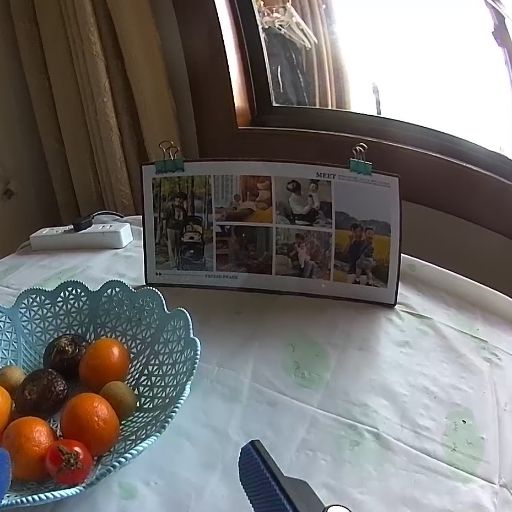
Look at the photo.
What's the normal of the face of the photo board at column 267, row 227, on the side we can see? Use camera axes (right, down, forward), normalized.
[-0.03, 0.07, -1.00]
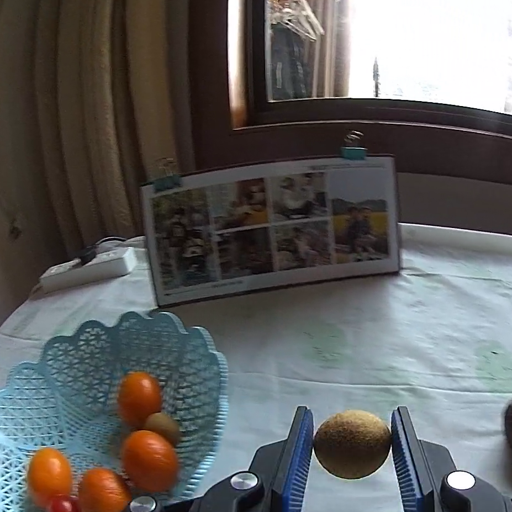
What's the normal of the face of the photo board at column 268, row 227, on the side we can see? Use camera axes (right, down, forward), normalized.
[-0.02, 0.09, -1.00]
